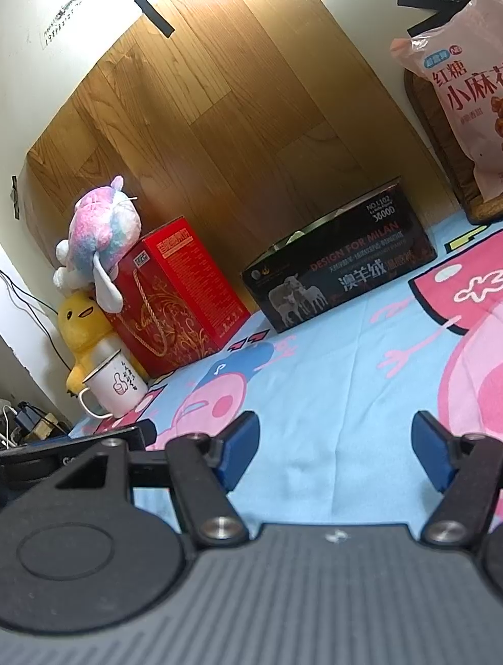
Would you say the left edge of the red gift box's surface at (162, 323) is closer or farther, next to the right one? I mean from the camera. Farther
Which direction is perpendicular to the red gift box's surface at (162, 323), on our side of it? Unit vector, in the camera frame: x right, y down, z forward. [-0.42, 0.54, -0.73]
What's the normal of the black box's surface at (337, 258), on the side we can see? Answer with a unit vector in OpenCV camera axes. [-0.36, 0.48, -0.80]
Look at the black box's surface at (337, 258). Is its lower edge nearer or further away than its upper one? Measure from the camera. Further away
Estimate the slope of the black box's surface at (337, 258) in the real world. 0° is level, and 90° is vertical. 86°
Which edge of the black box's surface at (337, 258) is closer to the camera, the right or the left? Right
